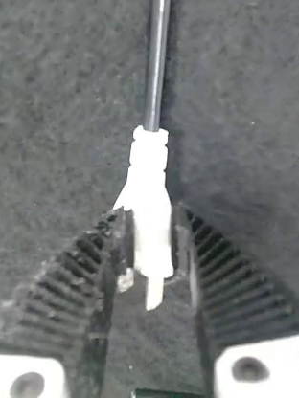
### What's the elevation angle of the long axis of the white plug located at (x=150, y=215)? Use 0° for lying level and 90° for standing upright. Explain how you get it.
Ends: upper (x=142, y=126); lower (x=158, y=309)
Axis, lower to upper (right, down, forward): [-0.08, -0.96, -0.25]
Up: [-0.07, 0.51, -0.86]
Result: 16°

